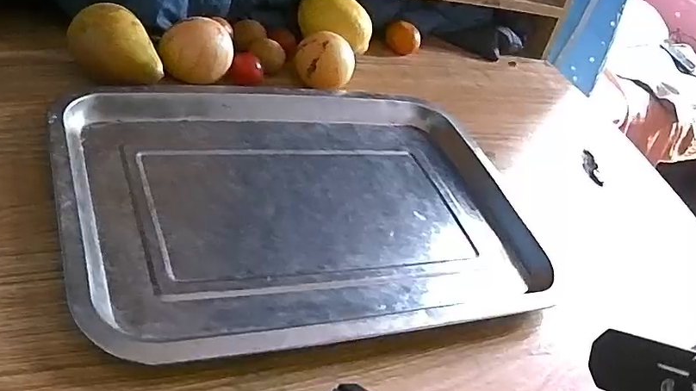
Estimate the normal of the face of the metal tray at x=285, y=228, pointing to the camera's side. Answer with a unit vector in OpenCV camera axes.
(0.31, -0.73, -0.61)

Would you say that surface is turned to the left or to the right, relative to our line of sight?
right

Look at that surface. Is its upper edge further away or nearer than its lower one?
further away

